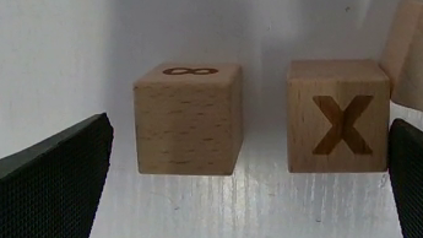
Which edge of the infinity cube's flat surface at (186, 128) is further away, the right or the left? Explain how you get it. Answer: Normal (right, down, forward): (-0.15, 0.29, -0.95)
Result: left
